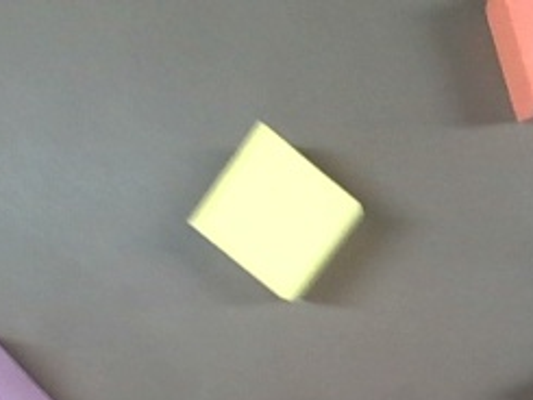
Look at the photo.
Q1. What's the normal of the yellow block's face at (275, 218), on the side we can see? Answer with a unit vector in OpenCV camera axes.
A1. x=-0.13, y=-0.08, z=-0.99

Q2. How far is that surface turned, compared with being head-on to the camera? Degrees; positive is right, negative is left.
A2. -7

